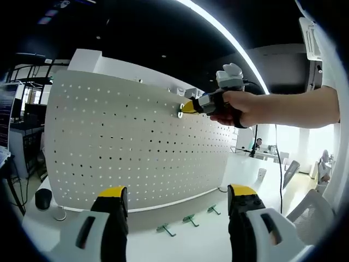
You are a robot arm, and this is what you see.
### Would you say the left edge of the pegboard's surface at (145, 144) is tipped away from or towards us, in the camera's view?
Towards.

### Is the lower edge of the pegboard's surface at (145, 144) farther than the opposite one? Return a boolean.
True

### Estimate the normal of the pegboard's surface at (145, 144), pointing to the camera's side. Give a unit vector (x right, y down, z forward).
x=0.55, y=0.10, z=-0.83

